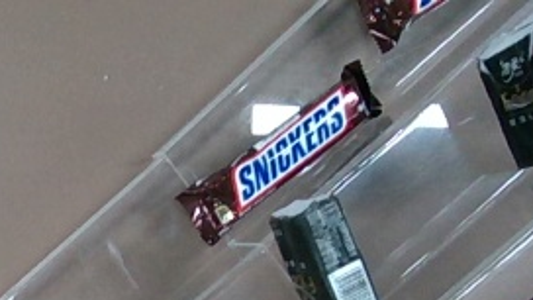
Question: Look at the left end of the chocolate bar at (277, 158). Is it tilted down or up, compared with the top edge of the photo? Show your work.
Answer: Ends: left (192, 223); right (373, 85)
Result: Down

